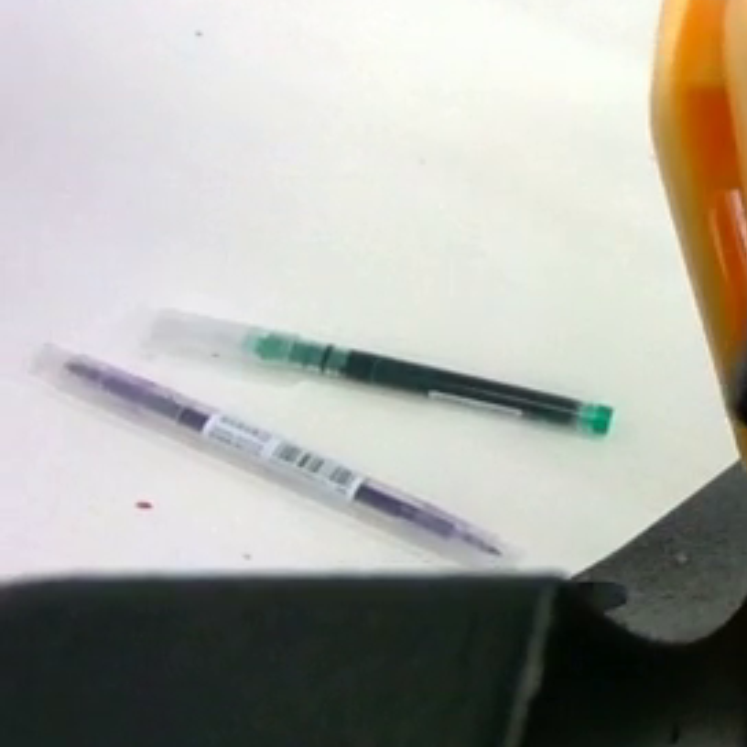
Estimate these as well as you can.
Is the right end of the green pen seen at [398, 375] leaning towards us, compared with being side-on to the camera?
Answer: Yes.
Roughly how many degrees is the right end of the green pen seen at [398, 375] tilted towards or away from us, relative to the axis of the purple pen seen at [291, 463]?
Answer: 4 deg away from us.
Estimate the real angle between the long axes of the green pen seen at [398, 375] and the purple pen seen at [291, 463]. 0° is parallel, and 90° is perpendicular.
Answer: 12 deg.
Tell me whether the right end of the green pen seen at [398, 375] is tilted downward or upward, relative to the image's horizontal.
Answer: Downward.
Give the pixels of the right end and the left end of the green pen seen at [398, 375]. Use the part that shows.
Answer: [610, 422] and [154, 322]
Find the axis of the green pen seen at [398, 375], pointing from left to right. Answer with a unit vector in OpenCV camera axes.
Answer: x=0.94, y=0.24, z=-0.23
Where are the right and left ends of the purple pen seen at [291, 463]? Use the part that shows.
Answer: [505, 555] and [42, 357]
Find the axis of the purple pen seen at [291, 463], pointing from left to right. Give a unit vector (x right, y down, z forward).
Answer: x=0.86, y=0.43, z=-0.28
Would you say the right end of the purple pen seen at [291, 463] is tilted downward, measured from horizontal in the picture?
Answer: Yes.
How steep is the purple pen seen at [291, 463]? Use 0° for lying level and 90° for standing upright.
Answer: 1 deg.
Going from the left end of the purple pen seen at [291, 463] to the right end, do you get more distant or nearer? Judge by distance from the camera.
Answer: Nearer.
